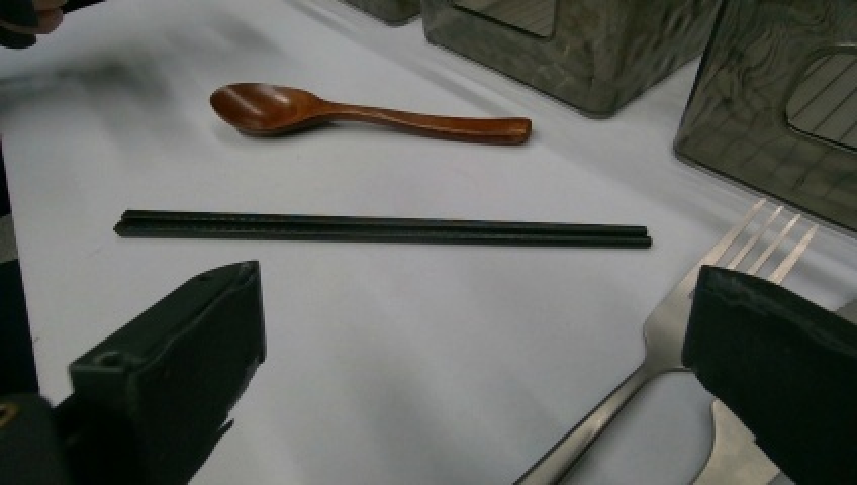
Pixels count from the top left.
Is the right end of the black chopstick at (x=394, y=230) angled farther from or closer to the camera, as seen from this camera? Closer.
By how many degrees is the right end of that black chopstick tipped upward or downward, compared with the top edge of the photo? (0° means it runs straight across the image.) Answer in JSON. {"direction": "down", "degrees": 1}
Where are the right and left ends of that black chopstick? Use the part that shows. (x=650, y=236) and (x=116, y=224)
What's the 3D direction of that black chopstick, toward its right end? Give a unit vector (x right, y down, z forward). (0.98, 0.03, -0.19)
